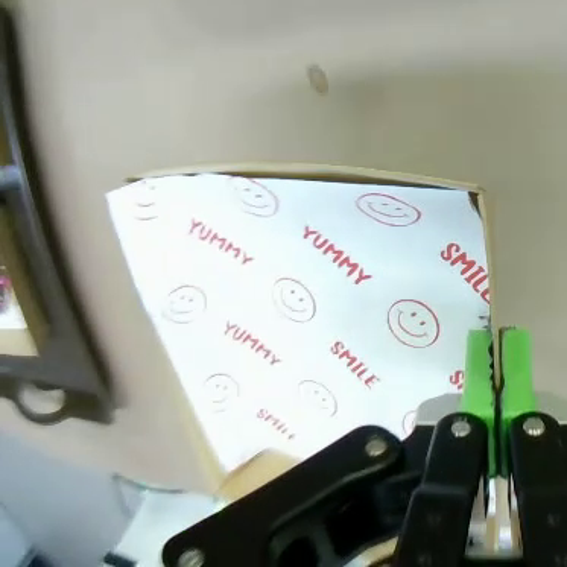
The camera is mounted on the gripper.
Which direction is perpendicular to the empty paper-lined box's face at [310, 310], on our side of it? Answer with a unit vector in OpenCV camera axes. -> x=-0.48, y=0.45, z=-0.75
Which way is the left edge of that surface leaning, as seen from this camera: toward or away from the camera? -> Away.
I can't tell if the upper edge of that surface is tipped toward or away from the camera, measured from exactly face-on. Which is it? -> Toward.
